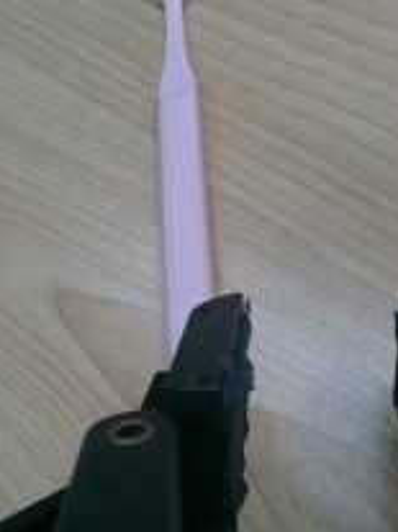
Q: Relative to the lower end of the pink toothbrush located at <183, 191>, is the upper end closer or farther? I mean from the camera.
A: Farther
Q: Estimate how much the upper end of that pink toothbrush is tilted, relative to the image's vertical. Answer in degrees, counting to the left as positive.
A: 2
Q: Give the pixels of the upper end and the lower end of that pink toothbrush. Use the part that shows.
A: <177, 0> and <188, 360>
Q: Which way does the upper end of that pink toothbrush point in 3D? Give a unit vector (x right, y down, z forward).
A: (-0.04, -0.84, 0.54)
